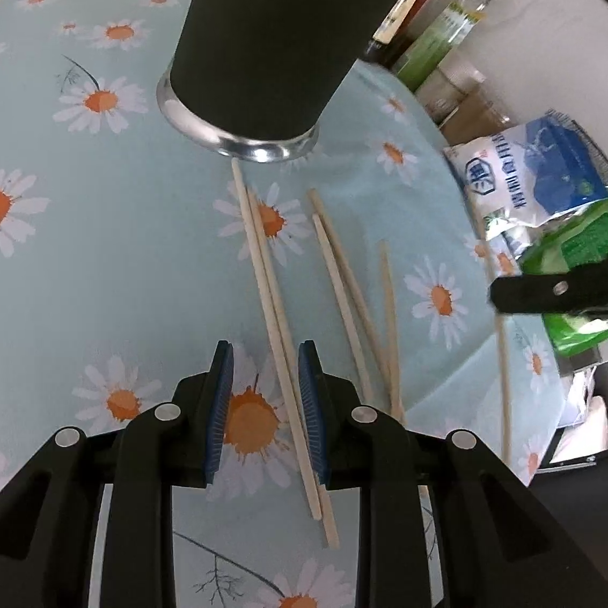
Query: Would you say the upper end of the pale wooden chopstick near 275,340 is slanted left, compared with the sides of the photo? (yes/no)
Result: yes
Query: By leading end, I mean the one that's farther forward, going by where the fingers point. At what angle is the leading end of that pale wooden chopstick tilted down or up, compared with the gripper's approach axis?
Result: 52° up
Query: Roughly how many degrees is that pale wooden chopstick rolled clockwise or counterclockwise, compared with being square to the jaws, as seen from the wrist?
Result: 16° counterclockwise
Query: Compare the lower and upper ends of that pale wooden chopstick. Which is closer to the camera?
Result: lower
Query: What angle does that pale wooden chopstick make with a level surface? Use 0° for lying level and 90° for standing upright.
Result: 1°
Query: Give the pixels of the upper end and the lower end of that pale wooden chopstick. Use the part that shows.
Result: 234,158 and 318,520
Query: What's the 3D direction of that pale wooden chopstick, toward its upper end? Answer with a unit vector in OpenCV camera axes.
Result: [-0.25, -0.94, 0.25]
